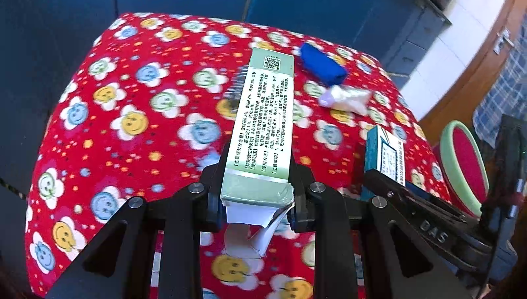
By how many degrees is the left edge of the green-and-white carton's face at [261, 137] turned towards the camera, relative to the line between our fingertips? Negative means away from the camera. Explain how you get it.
Normal (right, down, forward): x=0.17, y=-0.35, z=-0.92
Line between the fingertips: x=1.00, y=0.00, z=0.04
Result: 8
